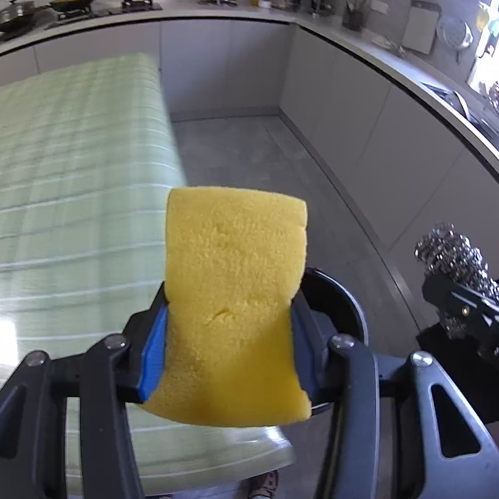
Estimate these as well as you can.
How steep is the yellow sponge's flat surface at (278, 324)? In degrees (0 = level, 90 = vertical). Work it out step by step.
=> Normal (right, down, forward): (0.12, -0.34, -0.93)
Up: (0.15, -0.54, -0.83)
Result: 13°
